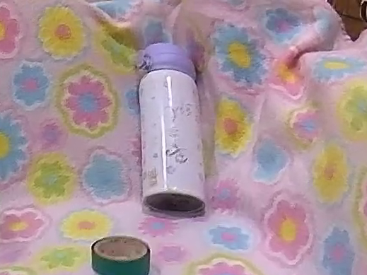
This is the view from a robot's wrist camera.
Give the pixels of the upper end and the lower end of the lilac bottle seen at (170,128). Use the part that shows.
(163,43) and (173,214)
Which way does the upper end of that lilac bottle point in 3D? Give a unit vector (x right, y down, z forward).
[-0.01, -0.88, 0.47]
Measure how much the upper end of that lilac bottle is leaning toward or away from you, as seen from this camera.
30 deg away
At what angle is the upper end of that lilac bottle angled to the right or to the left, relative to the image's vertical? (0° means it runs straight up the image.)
3 deg left
